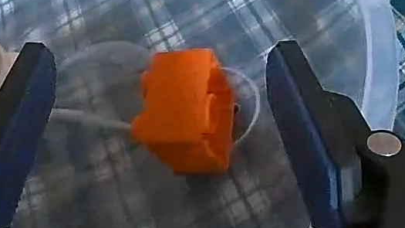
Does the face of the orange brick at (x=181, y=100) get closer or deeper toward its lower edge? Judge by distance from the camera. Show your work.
Normal (right, down, forward): (-0.23, -0.35, -0.91)
Result: closer

